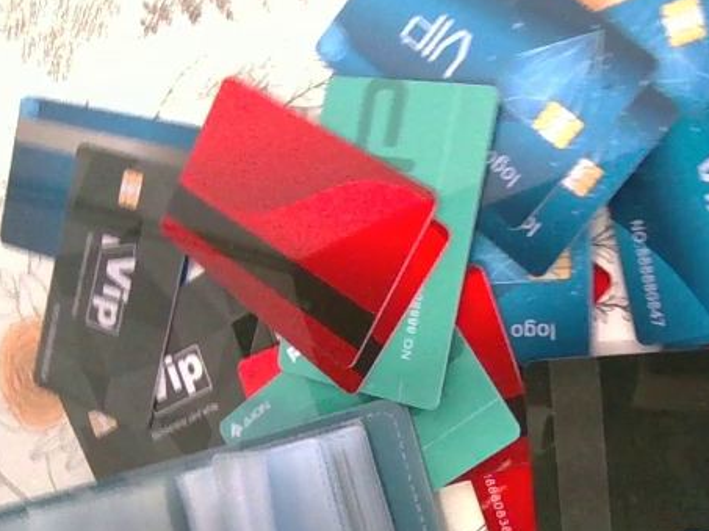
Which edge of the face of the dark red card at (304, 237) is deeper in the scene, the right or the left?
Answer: The left edge.
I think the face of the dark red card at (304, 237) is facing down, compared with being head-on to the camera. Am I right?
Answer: No.
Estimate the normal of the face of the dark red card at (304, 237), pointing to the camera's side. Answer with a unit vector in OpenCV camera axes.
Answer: x=-0.54, y=-0.12, z=-0.83
